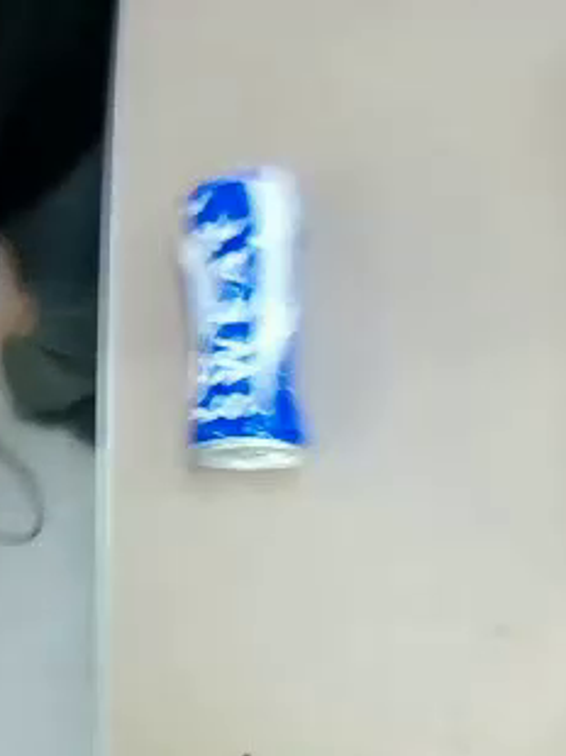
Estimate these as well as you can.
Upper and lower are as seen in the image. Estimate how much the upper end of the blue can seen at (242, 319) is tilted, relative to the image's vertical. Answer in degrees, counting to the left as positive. 1
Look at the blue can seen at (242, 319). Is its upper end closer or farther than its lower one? Farther.
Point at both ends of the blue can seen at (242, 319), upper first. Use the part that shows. (239, 169) and (244, 469)
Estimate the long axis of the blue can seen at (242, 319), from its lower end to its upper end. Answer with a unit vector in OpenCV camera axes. [-0.02, -0.97, 0.26]
